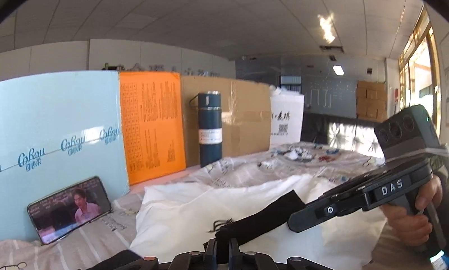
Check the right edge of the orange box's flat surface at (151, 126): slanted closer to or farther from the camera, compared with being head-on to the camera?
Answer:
Farther from the camera.
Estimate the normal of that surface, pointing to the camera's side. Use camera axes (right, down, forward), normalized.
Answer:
(0.69, 0.04, -0.72)
